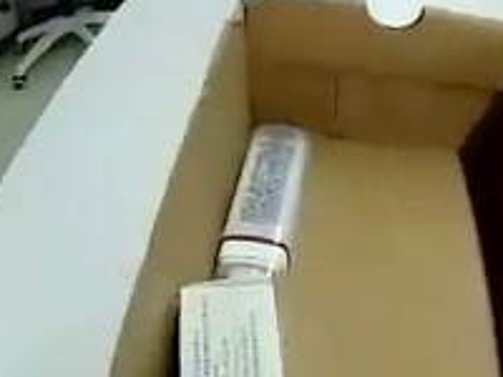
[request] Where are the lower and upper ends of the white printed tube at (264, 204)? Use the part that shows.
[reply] (246, 284) and (283, 124)
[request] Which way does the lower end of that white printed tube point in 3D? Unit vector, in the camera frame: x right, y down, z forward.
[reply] x=-0.17, y=0.67, z=-0.72
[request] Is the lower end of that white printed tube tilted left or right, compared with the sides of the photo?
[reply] Left.
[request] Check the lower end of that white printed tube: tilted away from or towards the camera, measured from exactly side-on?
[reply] Towards the camera.
